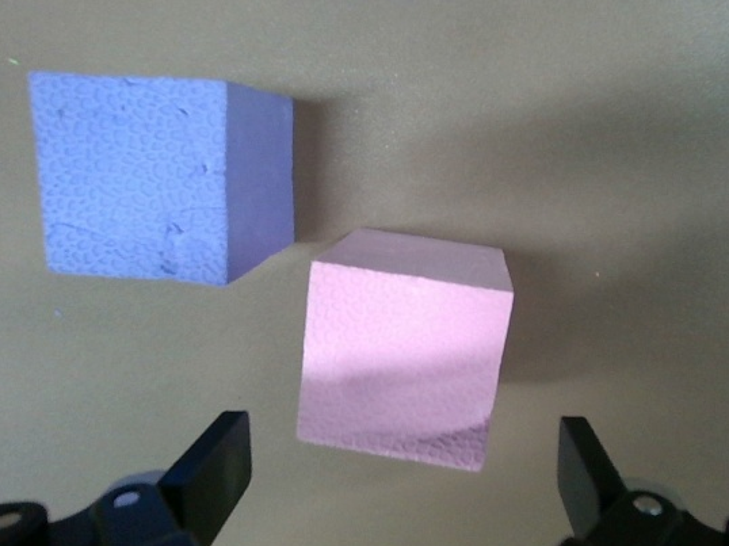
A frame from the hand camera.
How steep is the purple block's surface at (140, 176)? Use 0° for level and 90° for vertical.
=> 1°
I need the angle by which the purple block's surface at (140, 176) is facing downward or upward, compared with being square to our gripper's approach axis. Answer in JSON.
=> {"direction": "down", "degrees": 6}
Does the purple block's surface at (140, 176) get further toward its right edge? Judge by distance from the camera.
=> no
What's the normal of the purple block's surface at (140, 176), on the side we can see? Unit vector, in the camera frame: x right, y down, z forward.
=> x=-0.21, y=0.25, z=-0.94
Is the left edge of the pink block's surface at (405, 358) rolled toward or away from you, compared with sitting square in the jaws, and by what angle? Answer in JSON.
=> {"direction": "away", "degrees": 6}
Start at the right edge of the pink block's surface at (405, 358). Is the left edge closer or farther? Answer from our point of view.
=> farther
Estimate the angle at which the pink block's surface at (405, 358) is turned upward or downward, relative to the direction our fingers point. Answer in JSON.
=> {"direction": "down", "degrees": 6}
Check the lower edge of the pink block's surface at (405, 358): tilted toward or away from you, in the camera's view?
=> away
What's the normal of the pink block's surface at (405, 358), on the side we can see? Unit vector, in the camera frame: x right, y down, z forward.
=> x=-0.23, y=0.24, z=-0.94
